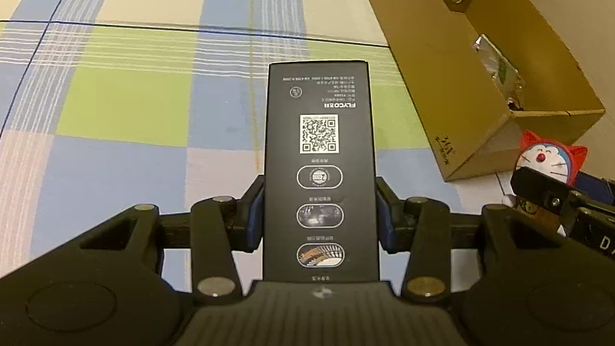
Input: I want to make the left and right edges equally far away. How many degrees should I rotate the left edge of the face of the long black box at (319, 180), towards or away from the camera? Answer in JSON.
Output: {"turn": "towards", "degrees": 1}
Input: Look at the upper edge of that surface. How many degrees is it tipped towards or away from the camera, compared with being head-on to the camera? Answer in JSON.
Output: {"direction": "away", "degrees": 13}
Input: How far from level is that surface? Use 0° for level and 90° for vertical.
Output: 20°.
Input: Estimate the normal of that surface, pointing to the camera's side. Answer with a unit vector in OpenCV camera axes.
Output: (-0.05, -0.24, -0.97)
